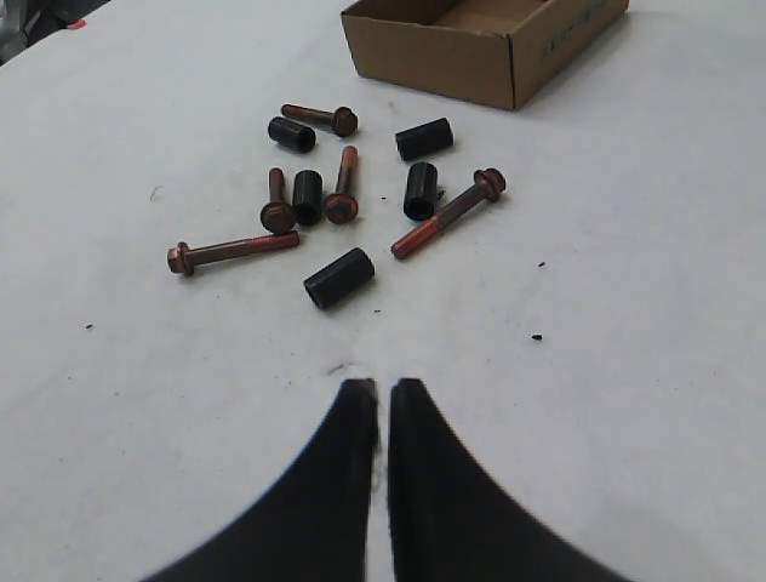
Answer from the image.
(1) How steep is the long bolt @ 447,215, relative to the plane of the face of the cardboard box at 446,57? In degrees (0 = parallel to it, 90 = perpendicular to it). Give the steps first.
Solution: Ends: left 394,255; right 501,174
Axis, right to left (right, down, forward): x=-0.77, y=0.59, z=-0.22
Other normal: x=-0.63, y=0.66, z=-0.40
Result: 77 degrees
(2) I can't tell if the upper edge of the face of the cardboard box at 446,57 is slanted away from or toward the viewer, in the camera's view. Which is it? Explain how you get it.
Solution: Normal (right, down, forward): x=-0.63, y=0.66, z=-0.40
Result: Toward
